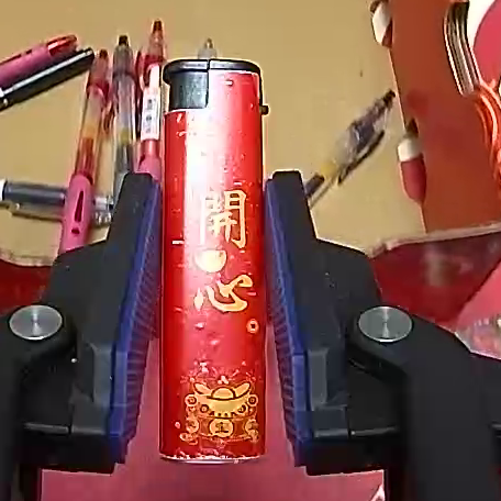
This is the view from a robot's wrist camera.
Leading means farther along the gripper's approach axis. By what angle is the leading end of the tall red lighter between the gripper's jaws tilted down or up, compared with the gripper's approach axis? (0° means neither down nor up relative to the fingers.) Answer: 47 deg up
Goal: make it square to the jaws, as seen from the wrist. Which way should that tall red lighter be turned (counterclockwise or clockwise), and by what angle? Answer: turn it 1 deg counterclockwise
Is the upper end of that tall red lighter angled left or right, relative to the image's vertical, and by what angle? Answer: 0 deg
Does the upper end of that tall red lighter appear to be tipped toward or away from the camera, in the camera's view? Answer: away
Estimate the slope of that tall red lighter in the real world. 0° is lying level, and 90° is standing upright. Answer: 16 deg
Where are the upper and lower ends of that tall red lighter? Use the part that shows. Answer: [214, 58] and [211, 461]
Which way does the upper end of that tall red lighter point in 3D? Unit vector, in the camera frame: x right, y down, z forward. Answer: [-0.01, -0.99, 0.15]
